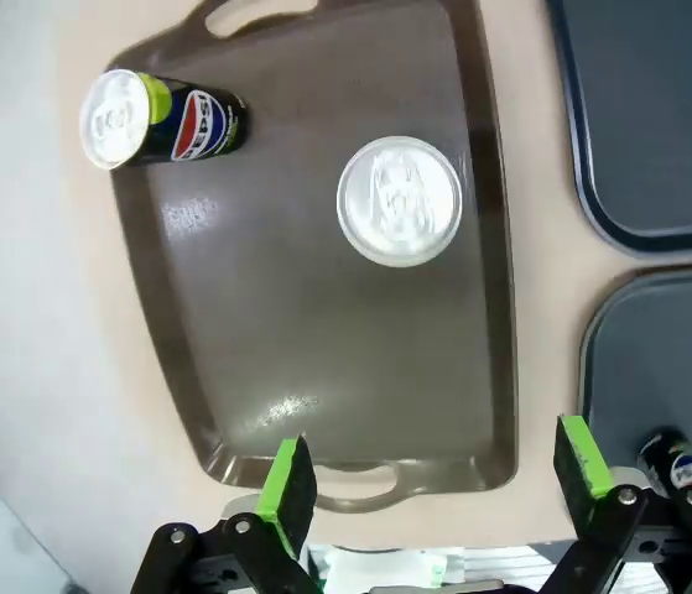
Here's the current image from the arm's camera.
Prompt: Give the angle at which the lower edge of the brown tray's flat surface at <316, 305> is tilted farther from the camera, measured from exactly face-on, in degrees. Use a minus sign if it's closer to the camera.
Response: 21

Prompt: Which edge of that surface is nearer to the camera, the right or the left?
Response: right

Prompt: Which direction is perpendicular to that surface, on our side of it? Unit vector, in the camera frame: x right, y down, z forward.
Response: x=-0.24, y=0.33, z=-0.91

